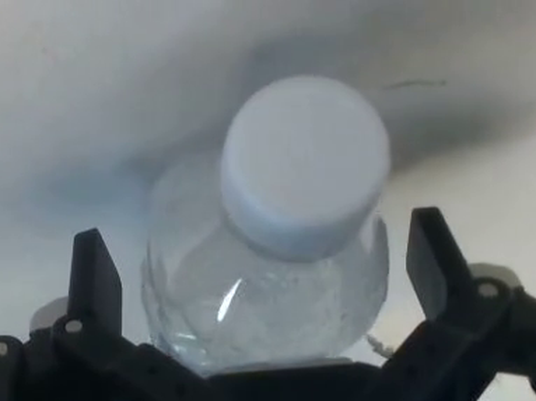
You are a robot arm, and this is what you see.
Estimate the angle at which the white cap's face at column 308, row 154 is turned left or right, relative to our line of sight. 6° right
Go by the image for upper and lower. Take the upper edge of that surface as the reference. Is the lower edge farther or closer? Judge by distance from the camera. closer
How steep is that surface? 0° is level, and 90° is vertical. 89°
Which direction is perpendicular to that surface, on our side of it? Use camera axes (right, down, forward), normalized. x=0.06, y=-0.33, z=-0.94
